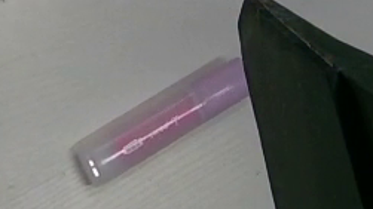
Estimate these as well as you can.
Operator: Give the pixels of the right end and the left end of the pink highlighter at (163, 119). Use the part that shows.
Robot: (245, 66) and (80, 173)
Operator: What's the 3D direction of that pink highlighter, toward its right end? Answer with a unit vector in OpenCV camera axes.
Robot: [0.77, -0.49, 0.41]
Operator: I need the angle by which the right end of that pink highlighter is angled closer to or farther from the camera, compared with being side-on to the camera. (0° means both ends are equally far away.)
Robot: 22° farther from the camera
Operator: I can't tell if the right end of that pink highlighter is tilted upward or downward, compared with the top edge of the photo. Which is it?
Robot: upward
